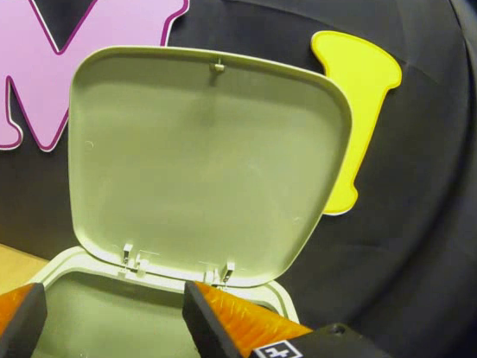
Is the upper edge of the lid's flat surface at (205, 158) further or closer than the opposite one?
closer
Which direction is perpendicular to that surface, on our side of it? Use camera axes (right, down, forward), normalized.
(0.09, 0.38, -0.92)
